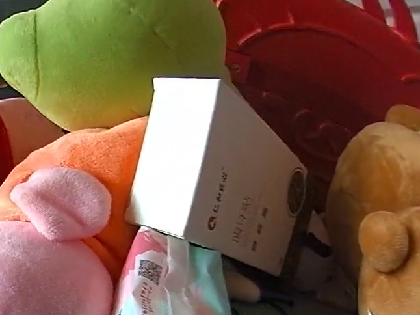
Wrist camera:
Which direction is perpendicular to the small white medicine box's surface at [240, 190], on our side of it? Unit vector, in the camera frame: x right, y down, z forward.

x=0.82, y=0.10, z=-0.57

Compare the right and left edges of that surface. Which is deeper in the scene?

Right.

